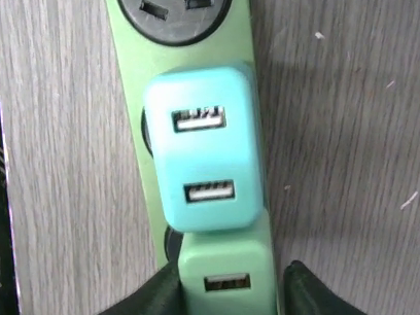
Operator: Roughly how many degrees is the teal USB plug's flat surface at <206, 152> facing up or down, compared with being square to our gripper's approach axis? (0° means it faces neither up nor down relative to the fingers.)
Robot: up by 30 degrees
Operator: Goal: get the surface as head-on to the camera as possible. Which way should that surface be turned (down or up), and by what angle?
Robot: turn it up by 12 degrees
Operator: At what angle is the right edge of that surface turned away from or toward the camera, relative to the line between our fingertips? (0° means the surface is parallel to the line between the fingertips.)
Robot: 0 degrees
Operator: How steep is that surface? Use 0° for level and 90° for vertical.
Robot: 5 degrees
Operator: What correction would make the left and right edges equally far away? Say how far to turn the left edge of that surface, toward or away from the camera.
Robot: turn it toward the camera by 4 degrees
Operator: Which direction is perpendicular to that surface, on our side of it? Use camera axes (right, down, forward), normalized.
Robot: x=-0.06, y=0.22, z=-0.97
